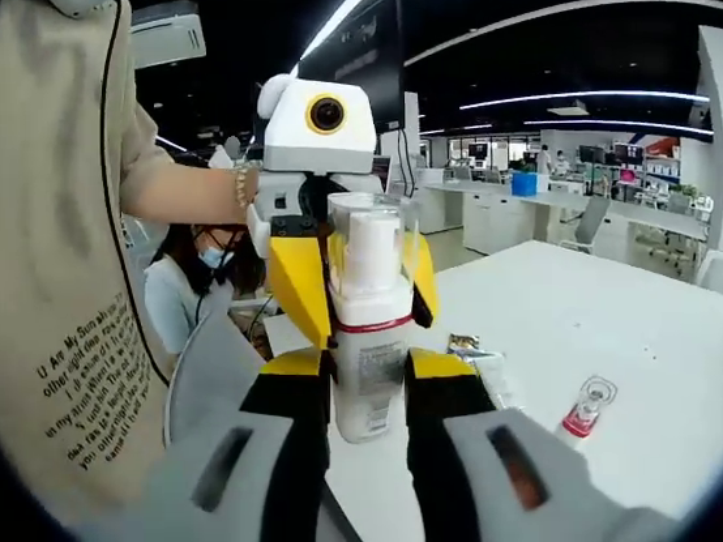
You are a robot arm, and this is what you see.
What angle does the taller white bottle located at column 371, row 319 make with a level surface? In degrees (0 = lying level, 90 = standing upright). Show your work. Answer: Ends: upper column 374, row 193; lower column 367, row 442
Axis, lower to upper (right, down, forward): (0.02, -0.95, -0.31)
Up: (-0.05, -0.92, -0.38)
Result: 84°
